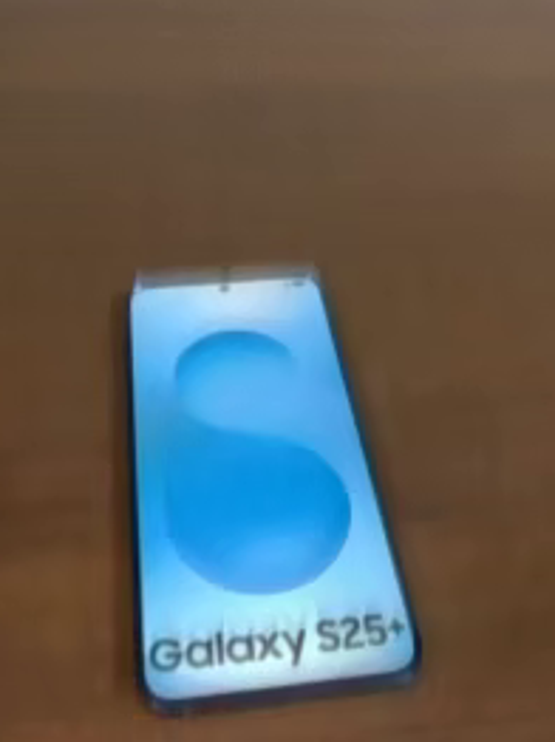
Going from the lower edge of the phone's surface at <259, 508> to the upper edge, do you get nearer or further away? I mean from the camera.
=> Further away
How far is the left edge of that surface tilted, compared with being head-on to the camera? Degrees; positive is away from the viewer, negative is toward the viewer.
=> -2
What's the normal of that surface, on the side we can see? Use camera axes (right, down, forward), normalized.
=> (0.04, -0.67, -0.74)
